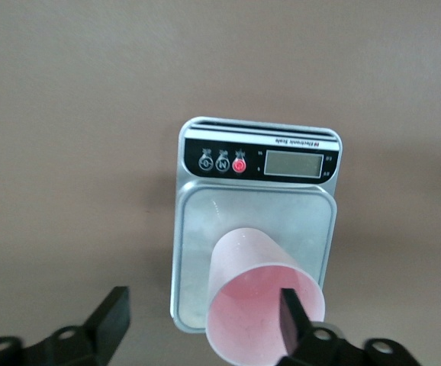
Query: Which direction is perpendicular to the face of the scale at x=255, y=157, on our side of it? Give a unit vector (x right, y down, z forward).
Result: [0.12, 0.14, -0.98]
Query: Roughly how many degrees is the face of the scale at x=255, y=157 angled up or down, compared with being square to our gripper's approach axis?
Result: 4 degrees down.
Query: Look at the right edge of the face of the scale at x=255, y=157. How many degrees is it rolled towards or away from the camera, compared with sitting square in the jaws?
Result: 8 degrees away.
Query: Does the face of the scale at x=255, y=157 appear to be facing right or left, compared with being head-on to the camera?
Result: Right.
